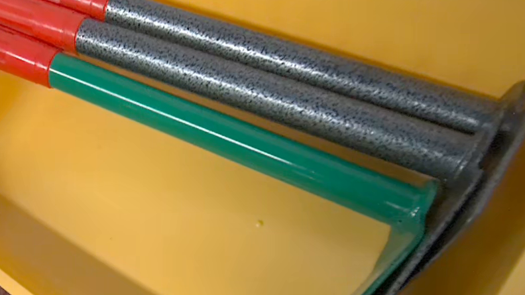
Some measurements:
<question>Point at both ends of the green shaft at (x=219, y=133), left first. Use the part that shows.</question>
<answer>(x=50, y=66) and (x=424, y=215)</answer>
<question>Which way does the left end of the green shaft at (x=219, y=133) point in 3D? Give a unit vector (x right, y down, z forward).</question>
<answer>[-0.91, -0.41, 0.05]</answer>
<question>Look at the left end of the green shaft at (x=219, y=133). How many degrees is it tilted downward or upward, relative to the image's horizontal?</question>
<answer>22° upward</answer>
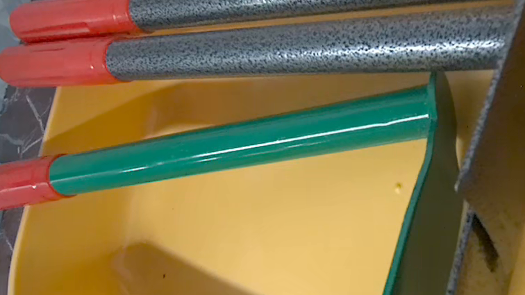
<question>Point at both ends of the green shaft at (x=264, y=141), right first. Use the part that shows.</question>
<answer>(x=437, y=110) and (x=49, y=180)</answer>
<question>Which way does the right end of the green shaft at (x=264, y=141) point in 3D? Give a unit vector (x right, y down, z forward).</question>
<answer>[0.82, -0.14, -0.56]</answer>
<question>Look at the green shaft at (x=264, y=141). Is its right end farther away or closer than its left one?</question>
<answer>closer</answer>
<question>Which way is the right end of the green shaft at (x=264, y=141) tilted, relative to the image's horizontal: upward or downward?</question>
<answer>upward</answer>
